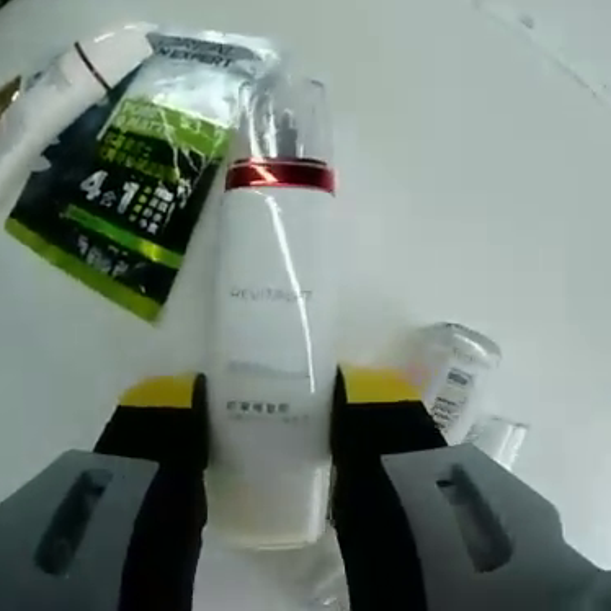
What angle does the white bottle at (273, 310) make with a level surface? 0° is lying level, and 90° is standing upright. 3°
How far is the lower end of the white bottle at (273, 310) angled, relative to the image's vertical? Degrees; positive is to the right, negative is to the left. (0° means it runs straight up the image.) -1
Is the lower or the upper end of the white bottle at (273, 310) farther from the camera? The upper end
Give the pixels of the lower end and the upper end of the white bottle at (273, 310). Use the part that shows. (270, 548) and (276, 67)
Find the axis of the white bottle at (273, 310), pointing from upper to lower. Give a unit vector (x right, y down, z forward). (0.01, 0.99, -0.14)
